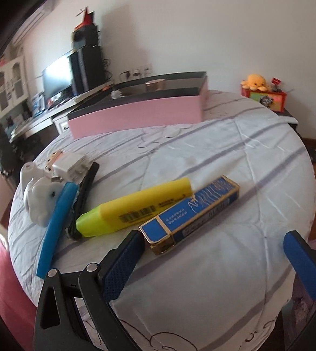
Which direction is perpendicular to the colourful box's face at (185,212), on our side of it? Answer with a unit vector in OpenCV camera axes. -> [-0.18, -0.73, -0.65]
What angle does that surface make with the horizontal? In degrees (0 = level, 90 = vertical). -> 3 deg
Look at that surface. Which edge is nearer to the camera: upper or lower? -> Lower
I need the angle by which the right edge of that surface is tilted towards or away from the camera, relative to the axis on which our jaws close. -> Away by 2 deg
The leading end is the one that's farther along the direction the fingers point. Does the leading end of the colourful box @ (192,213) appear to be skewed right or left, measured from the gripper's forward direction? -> Right
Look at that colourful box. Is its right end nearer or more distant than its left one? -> More distant
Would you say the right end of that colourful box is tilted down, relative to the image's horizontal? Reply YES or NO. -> NO
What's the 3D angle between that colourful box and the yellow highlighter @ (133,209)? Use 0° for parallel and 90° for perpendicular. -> 17 deg
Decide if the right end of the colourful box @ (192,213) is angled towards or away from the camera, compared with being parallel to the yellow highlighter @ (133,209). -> Away
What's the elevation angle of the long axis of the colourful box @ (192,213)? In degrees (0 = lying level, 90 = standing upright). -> 1 deg
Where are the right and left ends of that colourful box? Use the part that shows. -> (235,181) and (148,244)
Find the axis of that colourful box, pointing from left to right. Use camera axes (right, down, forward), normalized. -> [0.85, -0.46, 0.26]
